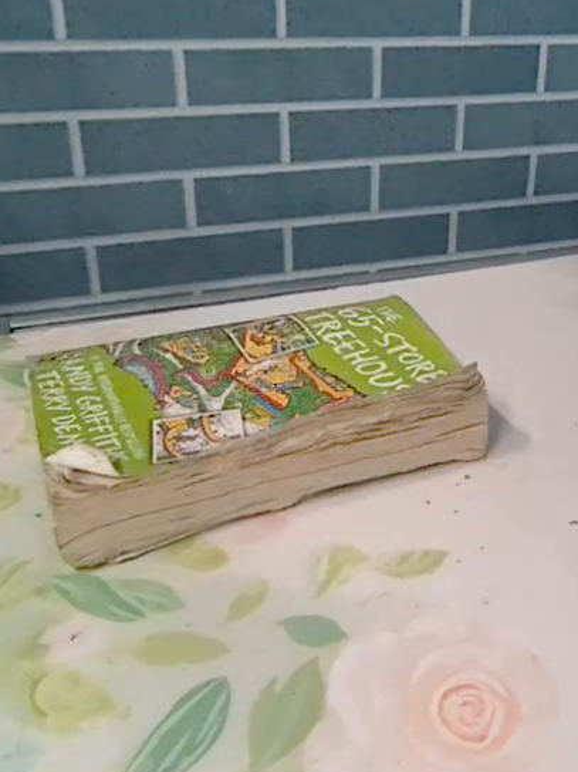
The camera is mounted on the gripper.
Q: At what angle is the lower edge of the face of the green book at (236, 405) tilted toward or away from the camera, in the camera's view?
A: 58 degrees toward the camera
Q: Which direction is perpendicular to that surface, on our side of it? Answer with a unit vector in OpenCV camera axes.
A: x=-0.04, y=-0.85, z=-0.52
